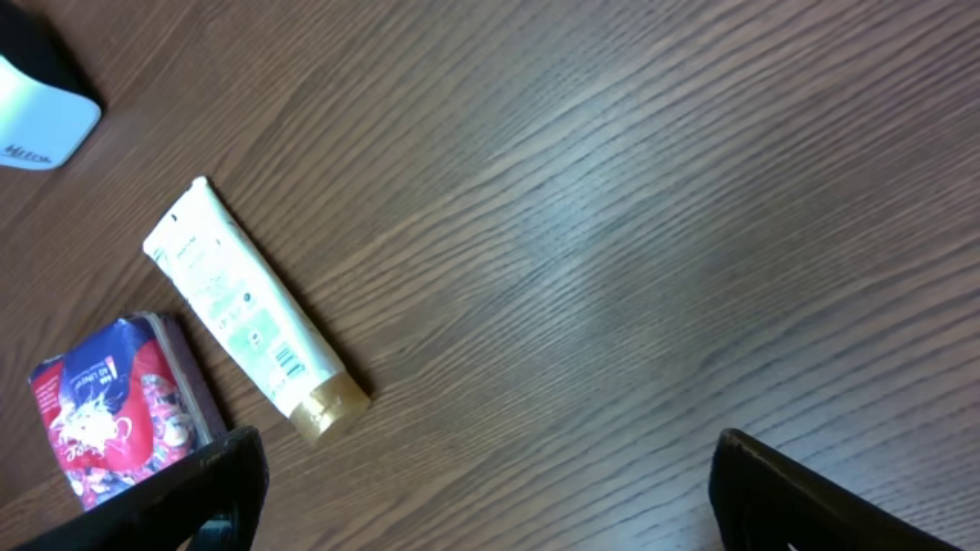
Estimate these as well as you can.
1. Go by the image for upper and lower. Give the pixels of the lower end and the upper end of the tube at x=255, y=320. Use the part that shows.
x=343, y=430 and x=158, y=198
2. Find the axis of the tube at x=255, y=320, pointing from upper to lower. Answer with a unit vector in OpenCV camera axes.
(0.69, 0.67, -0.26)
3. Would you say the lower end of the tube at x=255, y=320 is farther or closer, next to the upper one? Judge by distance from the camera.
Closer.
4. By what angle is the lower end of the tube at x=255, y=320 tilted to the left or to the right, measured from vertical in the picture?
39 deg to the right.
